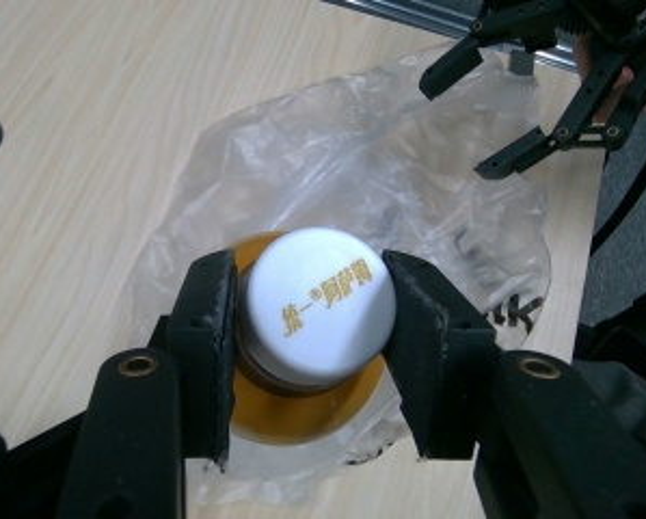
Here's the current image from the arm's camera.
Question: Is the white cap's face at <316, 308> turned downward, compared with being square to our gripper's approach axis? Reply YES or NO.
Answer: NO

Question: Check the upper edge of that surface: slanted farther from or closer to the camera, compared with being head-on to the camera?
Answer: Farther from the camera

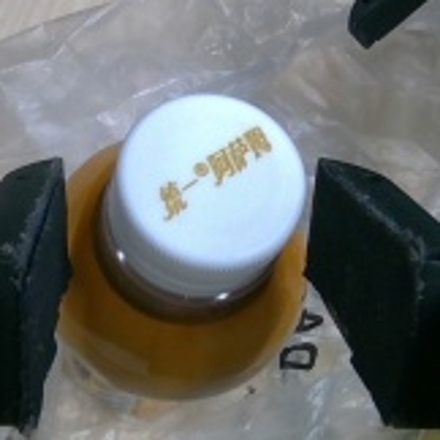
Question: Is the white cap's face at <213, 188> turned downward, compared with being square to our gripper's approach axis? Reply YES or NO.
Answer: NO

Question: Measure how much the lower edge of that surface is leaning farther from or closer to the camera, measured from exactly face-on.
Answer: 19 deg closer to the camera

